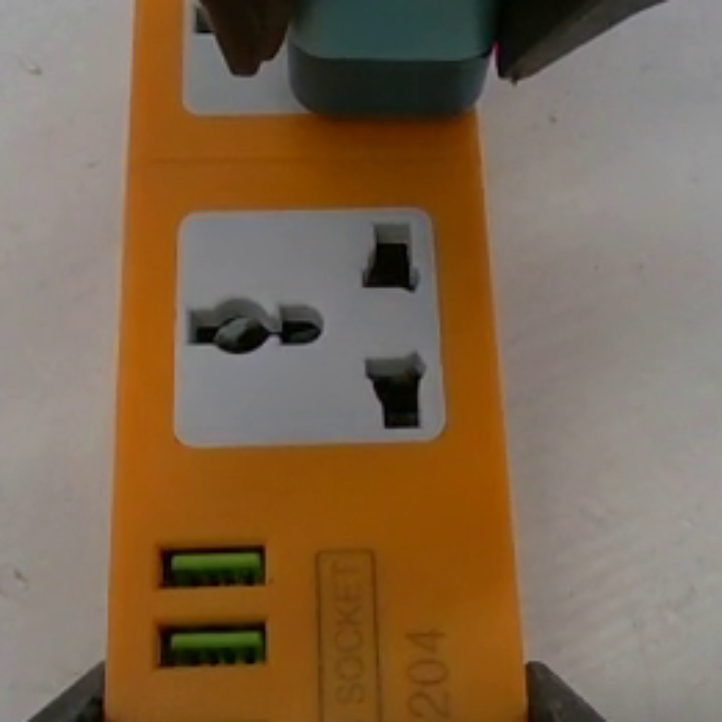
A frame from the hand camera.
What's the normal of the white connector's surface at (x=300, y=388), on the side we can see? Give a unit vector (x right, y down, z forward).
x=0.01, y=-0.45, z=-0.89
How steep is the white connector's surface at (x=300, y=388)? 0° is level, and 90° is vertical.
3 deg
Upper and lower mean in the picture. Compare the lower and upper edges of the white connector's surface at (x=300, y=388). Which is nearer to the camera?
Lower
